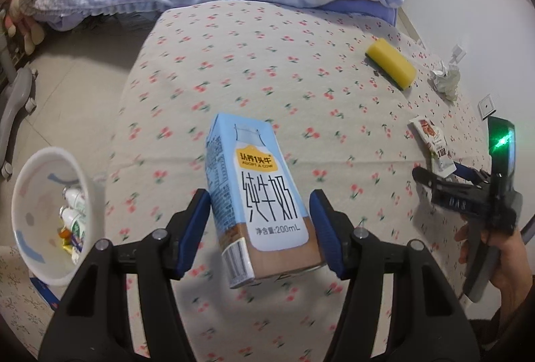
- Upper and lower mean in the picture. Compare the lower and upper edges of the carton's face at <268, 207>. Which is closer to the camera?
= lower
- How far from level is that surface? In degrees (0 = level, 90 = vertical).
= 26°
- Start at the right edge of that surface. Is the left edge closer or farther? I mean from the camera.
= closer
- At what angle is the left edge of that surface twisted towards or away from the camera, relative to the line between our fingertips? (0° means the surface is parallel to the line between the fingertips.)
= 24° towards
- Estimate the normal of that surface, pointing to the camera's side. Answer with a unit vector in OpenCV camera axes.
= x=0.44, y=-0.51, z=-0.73
